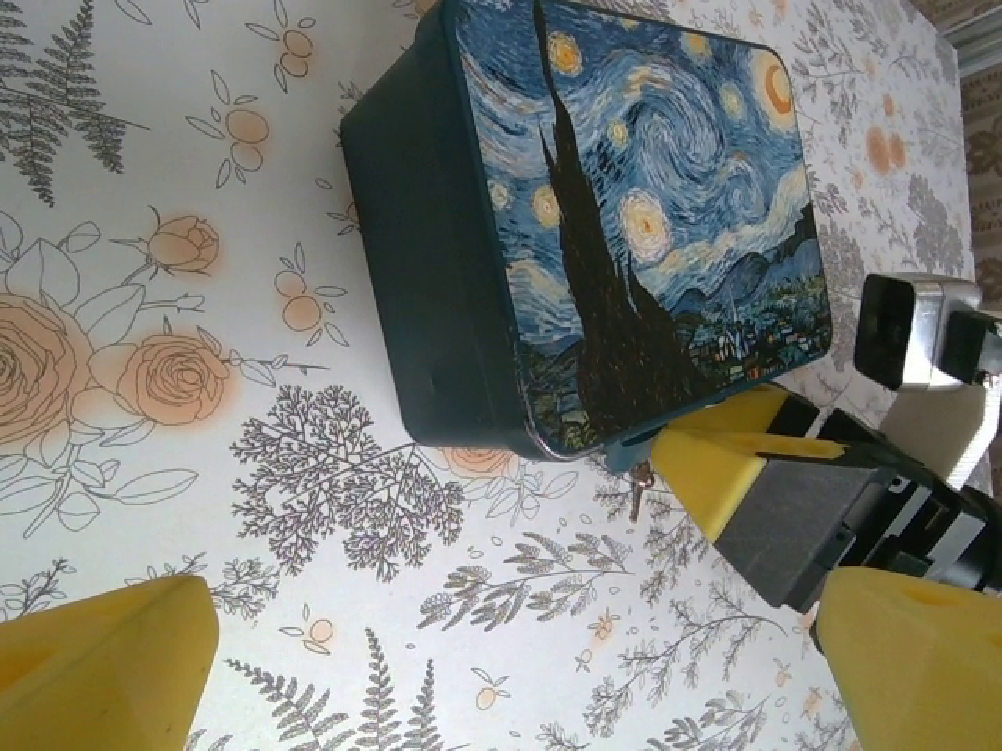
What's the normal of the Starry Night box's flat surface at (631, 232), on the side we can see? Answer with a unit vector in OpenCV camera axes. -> [0.58, -0.07, -0.81]
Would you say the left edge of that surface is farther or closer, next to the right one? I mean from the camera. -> Closer
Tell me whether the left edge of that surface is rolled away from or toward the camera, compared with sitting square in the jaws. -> Toward the camera
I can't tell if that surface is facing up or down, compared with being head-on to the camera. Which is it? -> Up
